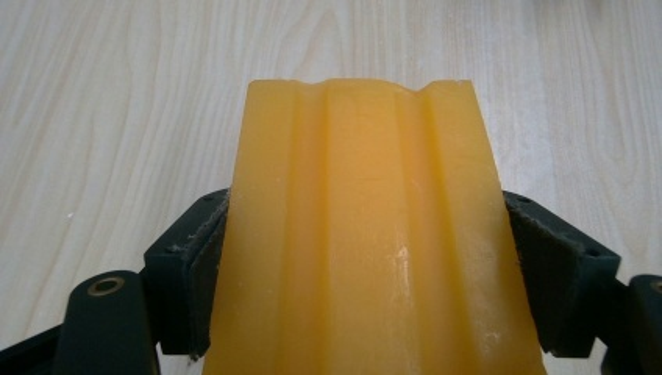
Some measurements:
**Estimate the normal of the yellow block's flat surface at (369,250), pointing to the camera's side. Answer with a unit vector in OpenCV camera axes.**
x=-0.02, y=-0.38, z=-0.92

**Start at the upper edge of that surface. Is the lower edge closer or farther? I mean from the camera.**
closer

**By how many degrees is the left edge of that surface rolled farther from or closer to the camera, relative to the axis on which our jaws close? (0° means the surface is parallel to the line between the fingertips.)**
farther from the camera by 1°

